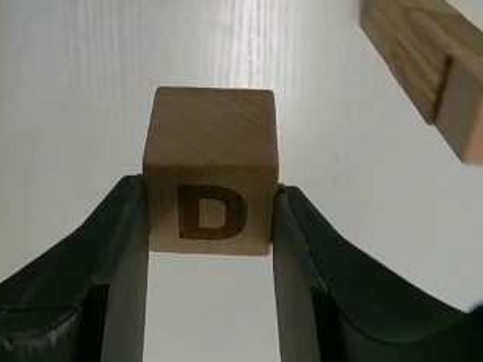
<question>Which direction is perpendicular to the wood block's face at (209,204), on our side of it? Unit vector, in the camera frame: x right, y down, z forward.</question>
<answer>x=-0.02, y=0.66, z=-0.75</answer>
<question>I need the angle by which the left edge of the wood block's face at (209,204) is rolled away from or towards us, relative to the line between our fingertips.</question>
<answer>3° away.</answer>
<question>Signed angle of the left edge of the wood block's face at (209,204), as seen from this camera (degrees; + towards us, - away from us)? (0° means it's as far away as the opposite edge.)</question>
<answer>-5</answer>
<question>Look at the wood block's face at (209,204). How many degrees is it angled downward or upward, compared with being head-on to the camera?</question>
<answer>44° down.</answer>
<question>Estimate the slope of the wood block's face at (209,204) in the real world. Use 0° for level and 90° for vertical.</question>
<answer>10°.</answer>
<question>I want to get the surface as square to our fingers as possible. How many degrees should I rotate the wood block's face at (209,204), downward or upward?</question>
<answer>Turn it 14° down.</answer>
